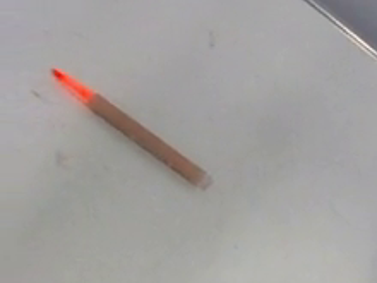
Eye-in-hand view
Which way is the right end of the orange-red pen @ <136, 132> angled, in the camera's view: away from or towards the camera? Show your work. Ends: right <208, 184>; left <52, 71>
Axis, left to right (right, down, forward): x=0.78, y=0.57, z=-0.27
Result: towards
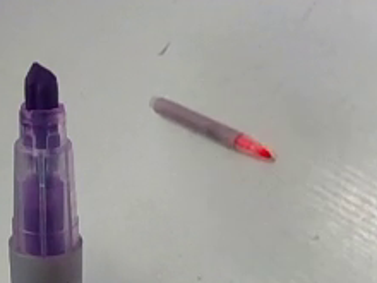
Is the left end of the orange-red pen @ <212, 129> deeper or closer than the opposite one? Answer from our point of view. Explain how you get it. Ends: left <150, 102>; right <274, 157>
Axis, right to left (right, down, forward): x=-0.71, y=-0.34, z=0.62
Result: deeper
